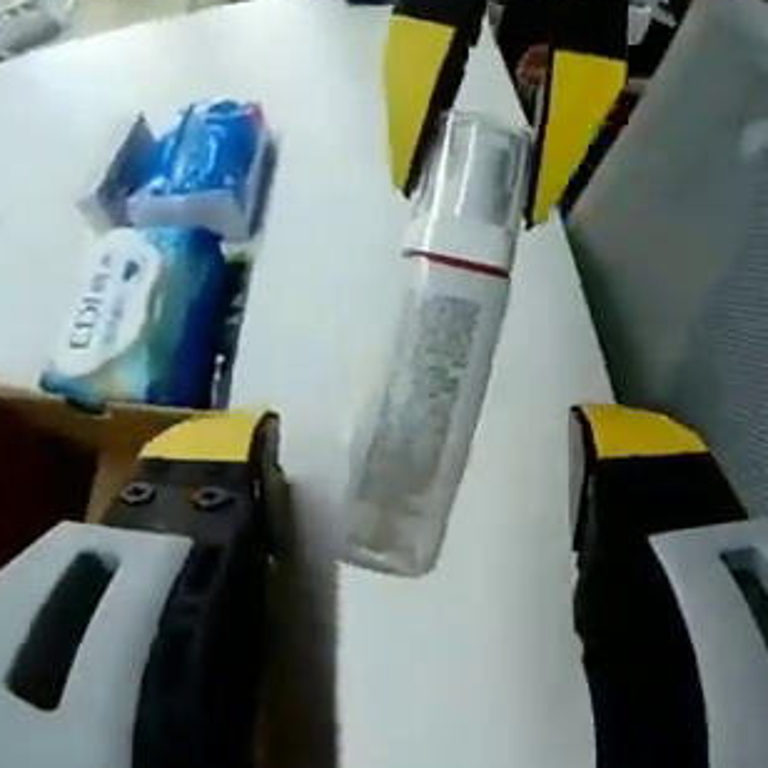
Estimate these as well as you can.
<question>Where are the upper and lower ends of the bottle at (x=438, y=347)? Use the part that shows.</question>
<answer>(x=488, y=117) and (x=381, y=571)</answer>
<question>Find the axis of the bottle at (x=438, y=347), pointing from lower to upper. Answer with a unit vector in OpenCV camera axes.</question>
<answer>[0.24, -0.97, -0.04]</answer>
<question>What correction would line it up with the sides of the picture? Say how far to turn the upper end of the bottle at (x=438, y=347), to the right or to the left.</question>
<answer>Turn it to the left by 13 deg.</answer>
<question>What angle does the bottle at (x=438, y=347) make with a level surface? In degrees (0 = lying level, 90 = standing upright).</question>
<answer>26 deg.</answer>
